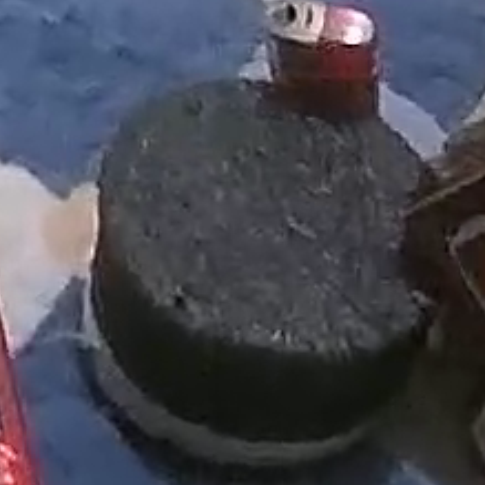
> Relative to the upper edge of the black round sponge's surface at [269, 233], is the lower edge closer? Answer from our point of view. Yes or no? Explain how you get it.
Normal (right, down, forward): [0.21, -0.62, -0.76]
Result: yes
